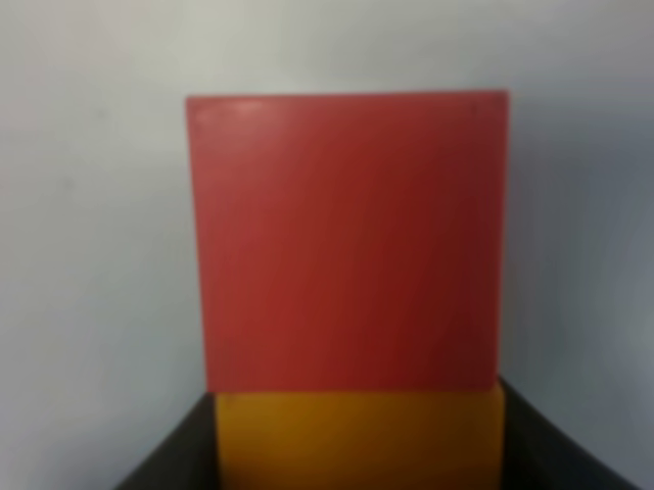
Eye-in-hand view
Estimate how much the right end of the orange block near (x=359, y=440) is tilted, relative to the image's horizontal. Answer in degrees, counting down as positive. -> -1
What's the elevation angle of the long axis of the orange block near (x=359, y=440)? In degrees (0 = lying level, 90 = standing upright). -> 1 deg
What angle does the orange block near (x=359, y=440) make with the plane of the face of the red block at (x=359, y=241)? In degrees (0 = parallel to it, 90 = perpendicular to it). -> 1 deg
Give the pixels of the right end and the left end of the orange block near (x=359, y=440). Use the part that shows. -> (x=507, y=437) and (x=214, y=444)
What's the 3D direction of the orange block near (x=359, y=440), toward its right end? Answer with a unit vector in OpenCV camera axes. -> x=1.00, y=-0.03, z=-0.03
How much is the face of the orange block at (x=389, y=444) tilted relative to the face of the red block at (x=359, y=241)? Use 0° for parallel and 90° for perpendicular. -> 4 deg
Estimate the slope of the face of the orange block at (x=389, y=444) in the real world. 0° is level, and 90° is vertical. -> 2 deg
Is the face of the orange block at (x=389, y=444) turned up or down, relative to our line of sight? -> down
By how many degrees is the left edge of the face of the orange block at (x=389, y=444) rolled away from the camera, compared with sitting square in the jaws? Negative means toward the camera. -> 2
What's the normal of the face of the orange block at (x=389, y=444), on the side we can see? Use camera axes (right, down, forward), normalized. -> x=0.00, y=0.25, z=-0.97
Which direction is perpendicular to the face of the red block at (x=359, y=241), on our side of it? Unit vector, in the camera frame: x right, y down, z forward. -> x=0.00, y=0.19, z=-0.98
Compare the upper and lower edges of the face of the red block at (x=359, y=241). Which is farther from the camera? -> lower
